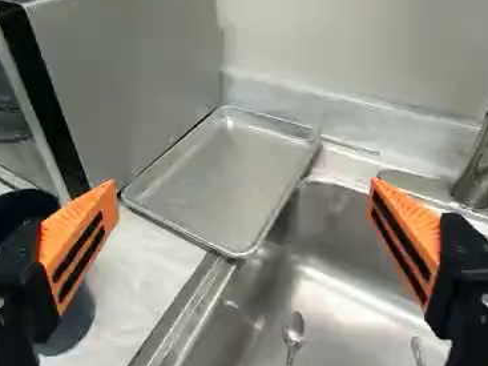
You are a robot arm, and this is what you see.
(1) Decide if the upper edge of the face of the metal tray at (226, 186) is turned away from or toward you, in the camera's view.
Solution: away from me
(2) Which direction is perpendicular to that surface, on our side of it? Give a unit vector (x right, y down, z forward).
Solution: [-0.01, -0.72, -0.69]
